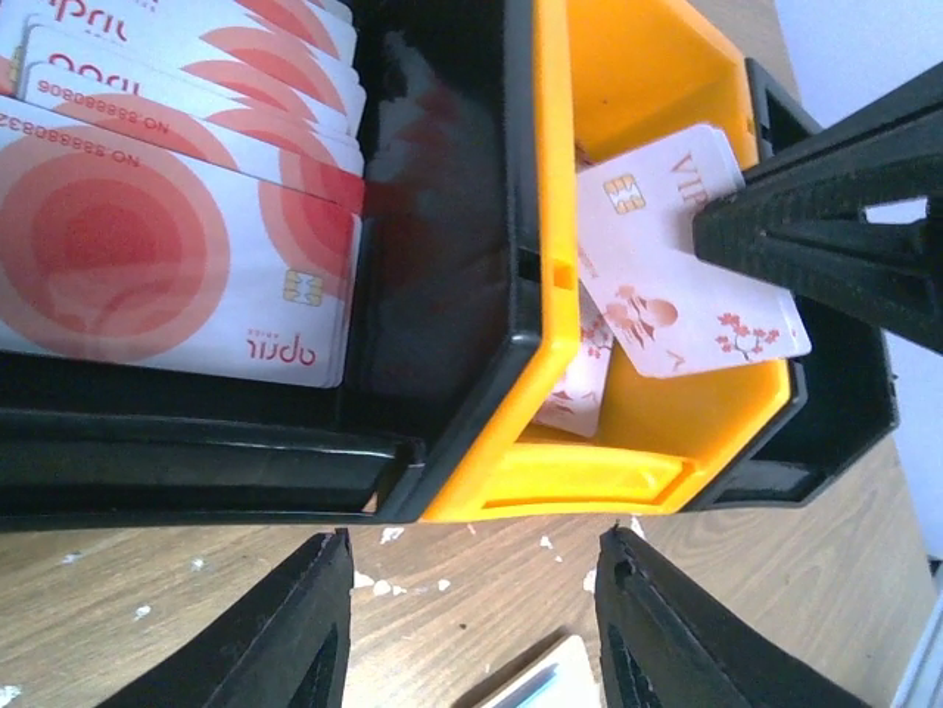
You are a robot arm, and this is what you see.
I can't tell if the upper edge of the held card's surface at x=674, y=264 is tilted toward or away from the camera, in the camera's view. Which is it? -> Toward the camera
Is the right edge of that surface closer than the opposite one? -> Yes
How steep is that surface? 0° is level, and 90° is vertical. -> 80°
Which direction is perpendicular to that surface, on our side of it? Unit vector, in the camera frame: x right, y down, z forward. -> (-0.39, 0.63, -0.67)
